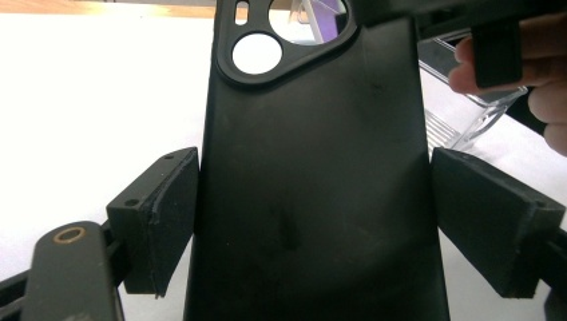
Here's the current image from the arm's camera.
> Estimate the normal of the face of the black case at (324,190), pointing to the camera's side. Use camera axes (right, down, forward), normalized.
x=-0.04, y=-0.24, z=-0.97
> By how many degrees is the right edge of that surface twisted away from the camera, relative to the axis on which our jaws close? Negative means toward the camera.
-2
